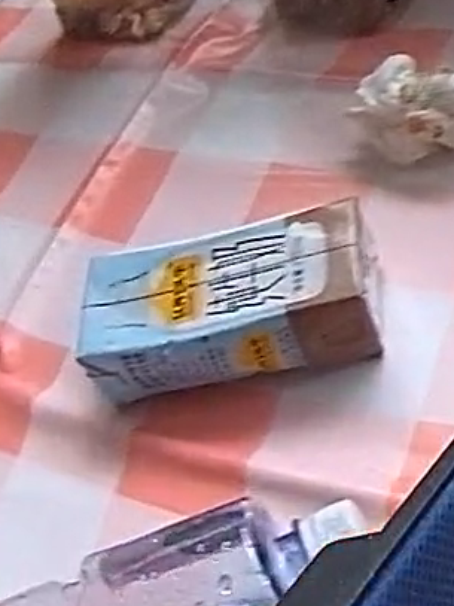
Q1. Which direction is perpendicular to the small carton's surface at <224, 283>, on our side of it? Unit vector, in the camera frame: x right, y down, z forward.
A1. (-0.39, -0.55, -0.74)

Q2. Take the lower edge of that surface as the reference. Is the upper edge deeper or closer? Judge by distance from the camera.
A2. Deeper

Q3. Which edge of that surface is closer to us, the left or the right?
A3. Right

